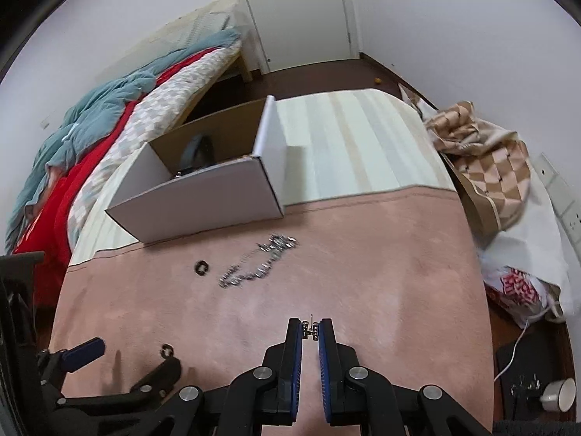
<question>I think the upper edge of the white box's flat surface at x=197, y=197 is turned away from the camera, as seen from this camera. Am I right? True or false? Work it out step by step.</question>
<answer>Normal (right, down, forward): (0.00, 0.78, -0.62)
Result: False</answer>
